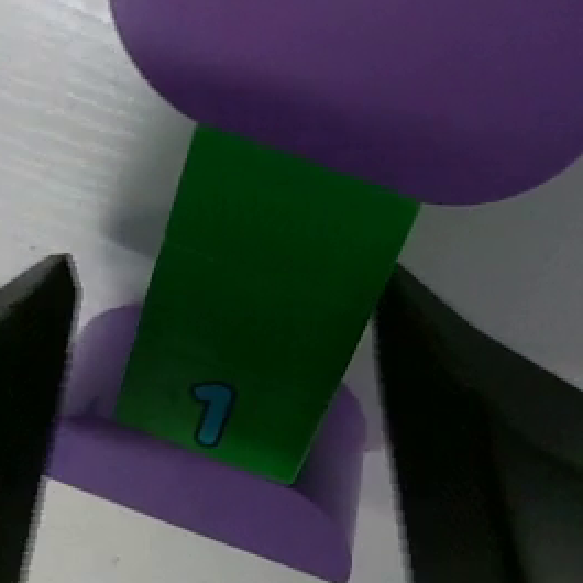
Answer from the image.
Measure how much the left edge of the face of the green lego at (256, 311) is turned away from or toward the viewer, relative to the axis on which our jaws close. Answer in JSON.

{"direction": "away", "degrees": 7}

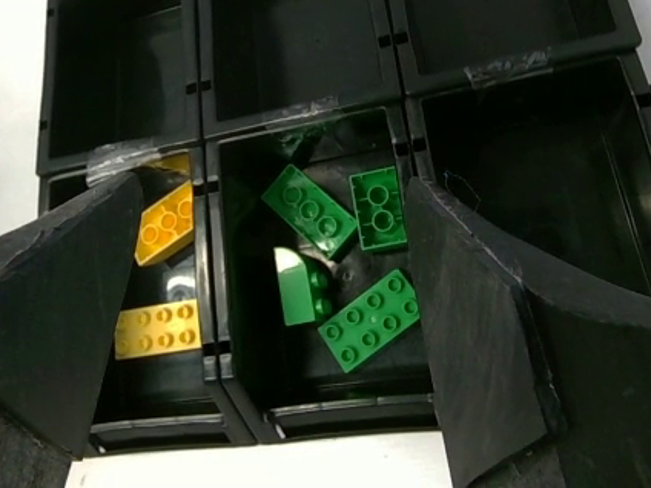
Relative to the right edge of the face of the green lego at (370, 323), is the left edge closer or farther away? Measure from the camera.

Farther away

